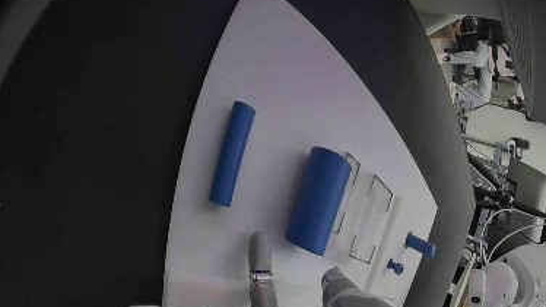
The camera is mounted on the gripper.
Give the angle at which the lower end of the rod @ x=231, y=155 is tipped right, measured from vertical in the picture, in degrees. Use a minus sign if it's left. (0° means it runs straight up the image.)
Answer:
-16
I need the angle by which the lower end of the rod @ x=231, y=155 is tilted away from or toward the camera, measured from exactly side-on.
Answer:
toward by 6 deg
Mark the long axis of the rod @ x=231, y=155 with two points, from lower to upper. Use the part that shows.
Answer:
x=217, y=206 and x=247, y=104
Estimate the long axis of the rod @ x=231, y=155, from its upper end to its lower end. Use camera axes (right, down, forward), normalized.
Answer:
(-0.35, 0.92, -0.18)
